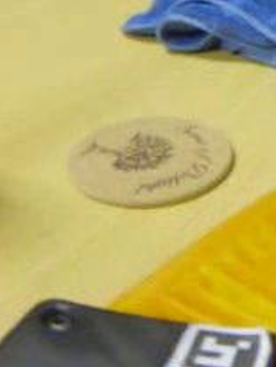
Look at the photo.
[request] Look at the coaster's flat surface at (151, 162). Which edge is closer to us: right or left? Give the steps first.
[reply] Normal (right, down, forward): [-0.19, -0.78, -0.60]
Result: the right edge
